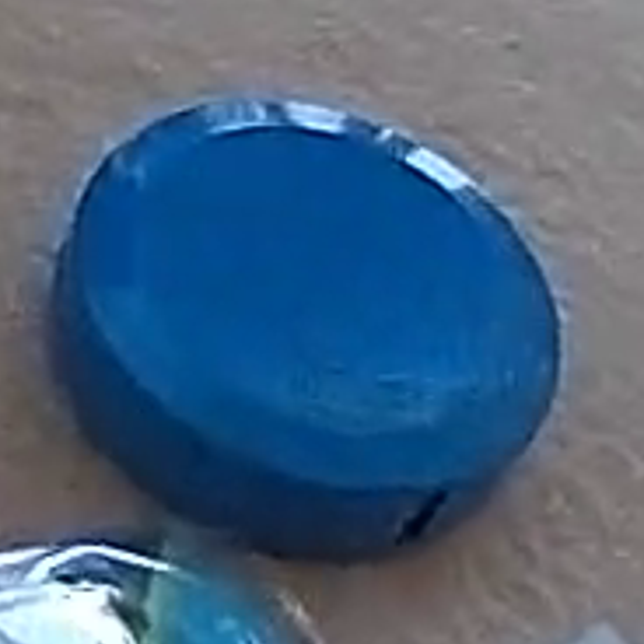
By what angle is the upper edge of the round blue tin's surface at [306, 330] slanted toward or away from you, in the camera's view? Away from me by 40°
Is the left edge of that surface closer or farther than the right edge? Closer
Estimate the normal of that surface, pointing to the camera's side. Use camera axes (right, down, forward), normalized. x=0.31, y=-0.61, z=-0.73
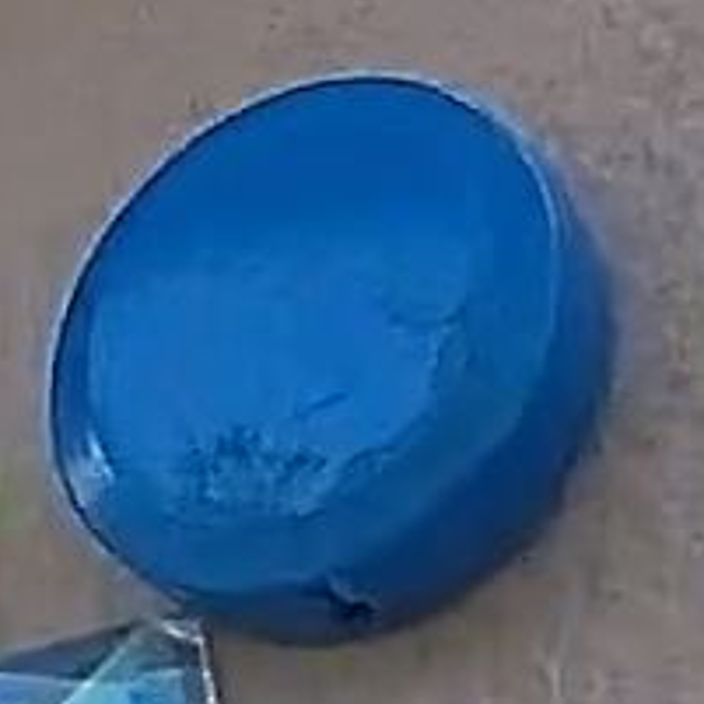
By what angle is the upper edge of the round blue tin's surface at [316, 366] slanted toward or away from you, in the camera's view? Away from me by 28°
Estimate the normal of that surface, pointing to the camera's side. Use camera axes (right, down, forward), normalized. x=-0.46, y=-0.42, z=-0.78
